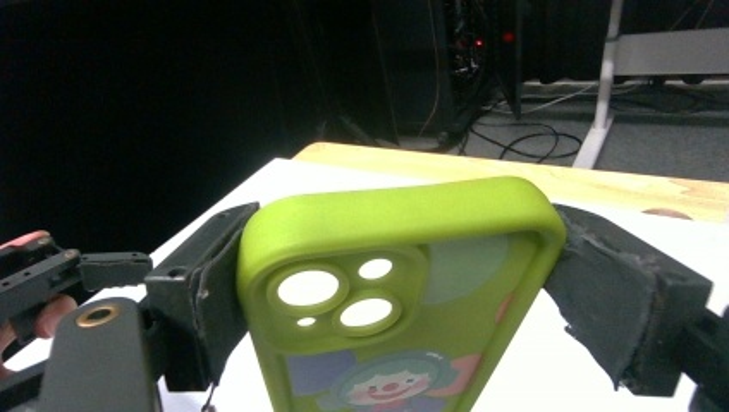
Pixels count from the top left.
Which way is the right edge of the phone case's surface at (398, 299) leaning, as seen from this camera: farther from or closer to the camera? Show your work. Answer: Normal (right, down, forward): x=0.18, y=0.62, z=-0.77
Result: farther
